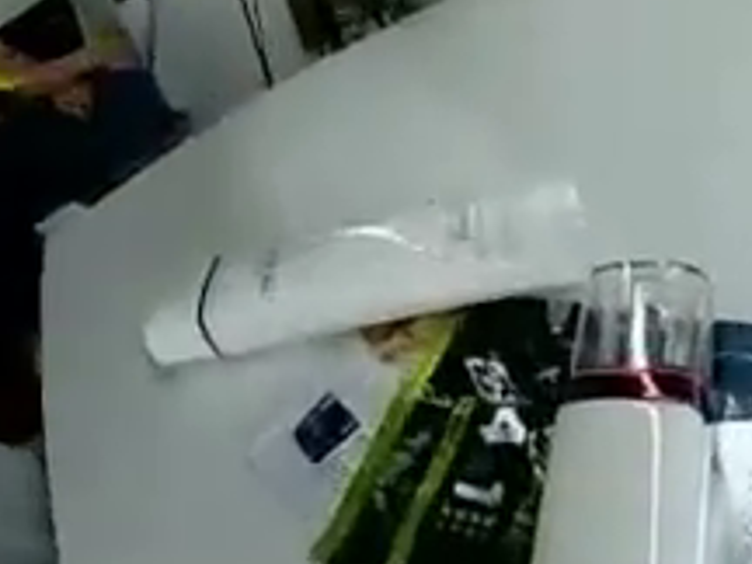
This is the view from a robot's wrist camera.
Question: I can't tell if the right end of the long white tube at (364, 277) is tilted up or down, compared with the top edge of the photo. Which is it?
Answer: up

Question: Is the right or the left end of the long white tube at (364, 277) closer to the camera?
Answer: the right end

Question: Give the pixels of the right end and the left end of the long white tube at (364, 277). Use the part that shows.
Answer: (590, 227) and (142, 335)

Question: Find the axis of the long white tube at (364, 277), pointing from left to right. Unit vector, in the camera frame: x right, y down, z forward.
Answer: x=0.95, y=-0.21, z=-0.23

